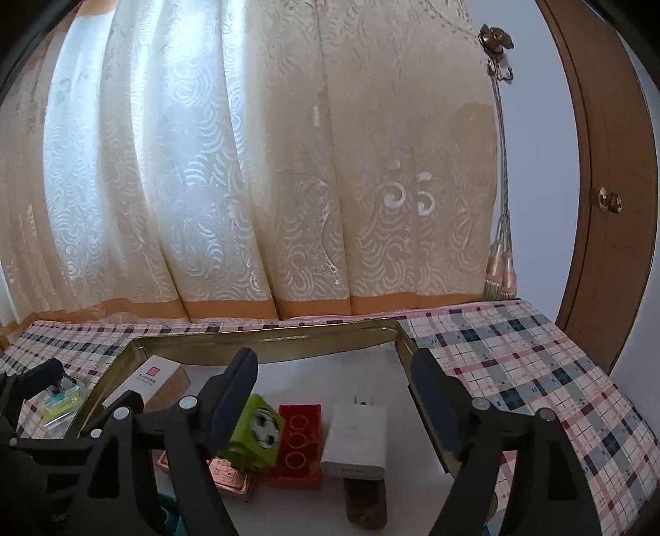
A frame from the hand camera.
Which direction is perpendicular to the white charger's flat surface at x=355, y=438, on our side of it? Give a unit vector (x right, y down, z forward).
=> [-0.07, -0.94, -0.32]
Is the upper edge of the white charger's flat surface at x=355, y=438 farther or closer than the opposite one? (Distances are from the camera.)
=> Farther.
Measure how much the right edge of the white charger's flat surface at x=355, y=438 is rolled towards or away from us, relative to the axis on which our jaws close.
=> 4° towards.
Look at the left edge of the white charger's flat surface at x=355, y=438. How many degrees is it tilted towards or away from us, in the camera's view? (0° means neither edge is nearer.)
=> 1° away.
